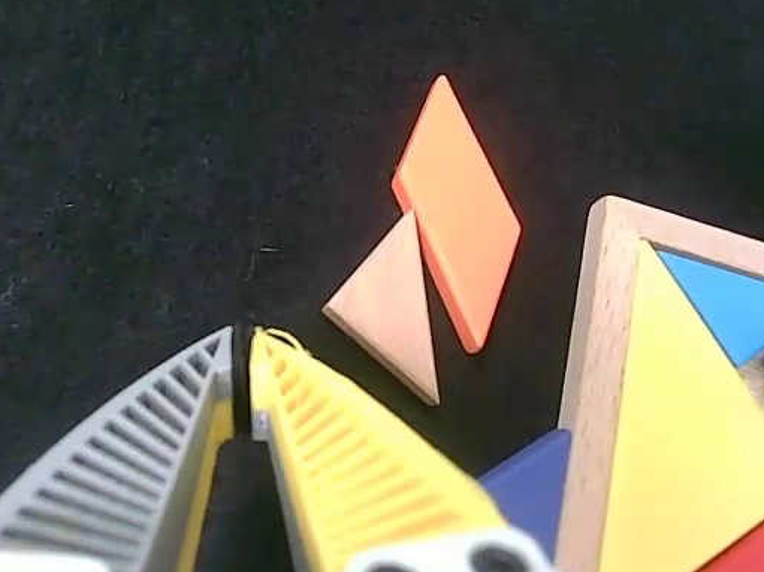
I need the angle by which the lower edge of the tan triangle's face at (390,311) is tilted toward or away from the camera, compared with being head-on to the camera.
Toward the camera by 11°
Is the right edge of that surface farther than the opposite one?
Yes
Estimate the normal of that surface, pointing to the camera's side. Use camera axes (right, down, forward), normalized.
[0.33, -0.21, -0.92]
